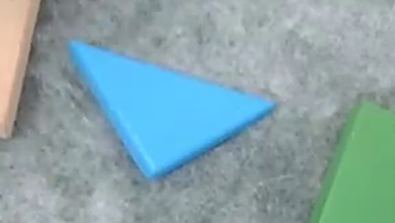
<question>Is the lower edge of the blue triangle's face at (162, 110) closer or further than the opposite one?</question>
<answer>closer</answer>
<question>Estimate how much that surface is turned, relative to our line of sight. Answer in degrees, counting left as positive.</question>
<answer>-7</answer>
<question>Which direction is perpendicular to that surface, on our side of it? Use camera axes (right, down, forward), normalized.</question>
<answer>(0.17, -0.35, -0.92)</answer>
